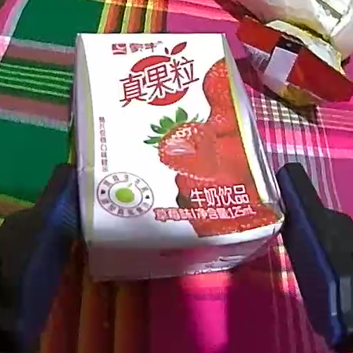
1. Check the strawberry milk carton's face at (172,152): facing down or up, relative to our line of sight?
Up.
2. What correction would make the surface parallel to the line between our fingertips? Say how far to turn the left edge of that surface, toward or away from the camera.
Turn it away from the camera by 6 deg.
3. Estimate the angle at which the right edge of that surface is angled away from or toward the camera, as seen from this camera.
Away by 7 deg.
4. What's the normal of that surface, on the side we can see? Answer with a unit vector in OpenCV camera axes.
x=0.12, y=-0.42, z=-0.90
